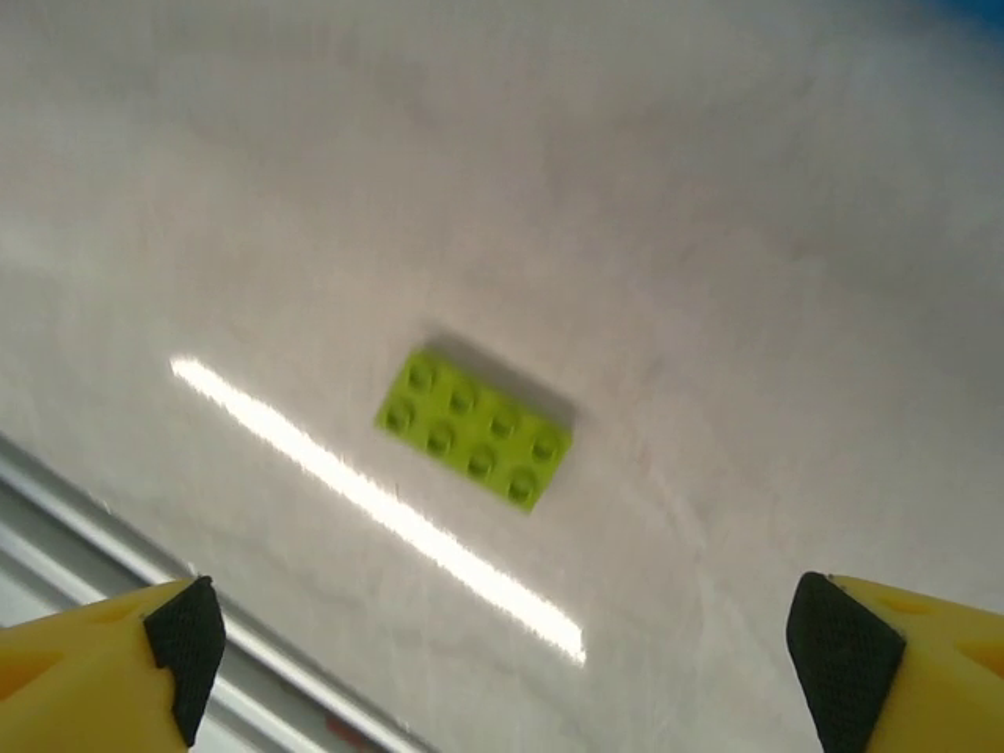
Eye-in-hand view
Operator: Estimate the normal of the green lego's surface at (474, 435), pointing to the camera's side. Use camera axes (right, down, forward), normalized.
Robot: (-0.07, 0.06, -1.00)
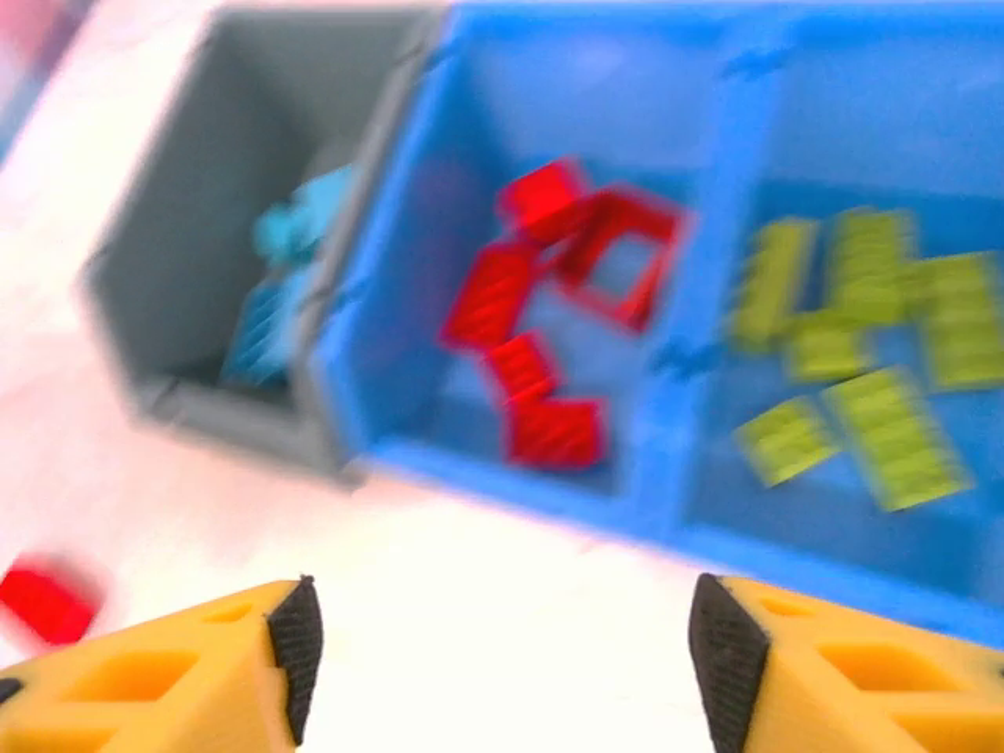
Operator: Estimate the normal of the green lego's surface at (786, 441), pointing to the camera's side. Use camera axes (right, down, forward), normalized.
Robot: (-0.26, -0.24, -0.94)
